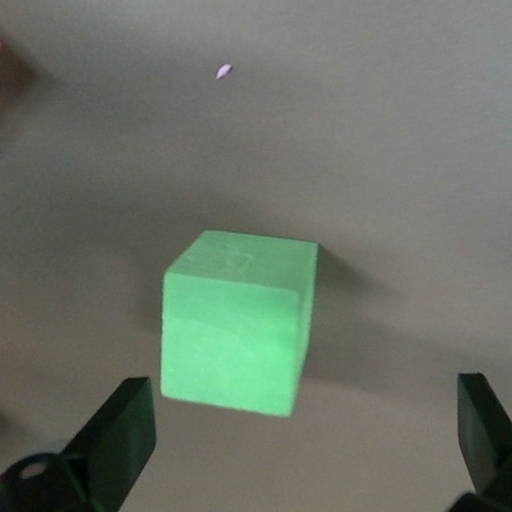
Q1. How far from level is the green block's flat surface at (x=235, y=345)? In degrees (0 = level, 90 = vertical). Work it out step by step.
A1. Normal (right, down, forward): x=-0.23, y=0.23, z=-0.94
Up: x=-0.25, y=0.34, z=-0.91
Result: 7°

